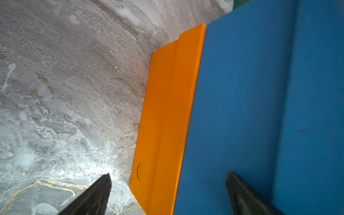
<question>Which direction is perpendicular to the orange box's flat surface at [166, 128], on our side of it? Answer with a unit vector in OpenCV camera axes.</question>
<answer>x=-0.76, y=-0.16, z=-0.63</answer>
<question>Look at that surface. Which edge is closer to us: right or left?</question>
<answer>the right edge</answer>
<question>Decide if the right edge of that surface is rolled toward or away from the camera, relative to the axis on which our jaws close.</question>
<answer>toward the camera</answer>
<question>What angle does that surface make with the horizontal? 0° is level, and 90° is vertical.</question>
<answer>89 degrees</answer>
